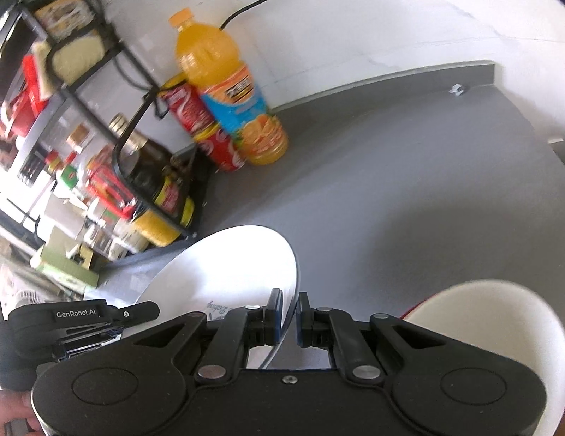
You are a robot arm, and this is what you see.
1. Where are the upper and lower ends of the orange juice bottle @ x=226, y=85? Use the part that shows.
x=178, y=12 and x=273, y=161
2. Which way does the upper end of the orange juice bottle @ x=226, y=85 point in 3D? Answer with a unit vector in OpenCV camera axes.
(-0.42, -0.59, -0.69)
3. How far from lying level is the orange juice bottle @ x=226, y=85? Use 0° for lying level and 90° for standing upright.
84°
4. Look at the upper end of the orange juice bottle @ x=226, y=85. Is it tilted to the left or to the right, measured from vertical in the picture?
Left
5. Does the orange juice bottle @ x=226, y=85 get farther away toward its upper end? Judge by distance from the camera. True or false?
False
